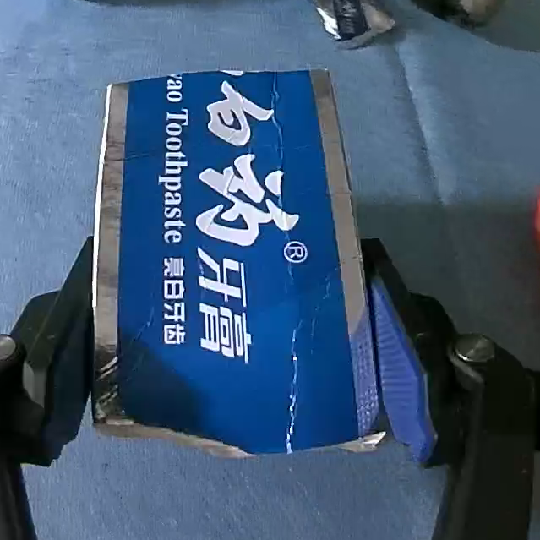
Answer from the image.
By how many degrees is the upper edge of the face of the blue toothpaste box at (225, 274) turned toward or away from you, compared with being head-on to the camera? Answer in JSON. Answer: {"direction": "away", "degrees": 18}
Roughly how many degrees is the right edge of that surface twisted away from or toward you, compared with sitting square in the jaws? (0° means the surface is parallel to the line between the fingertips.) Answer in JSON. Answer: {"direction": "away", "degrees": 3}
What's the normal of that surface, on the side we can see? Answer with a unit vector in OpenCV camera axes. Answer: x=0.13, y=-0.31, z=-0.94
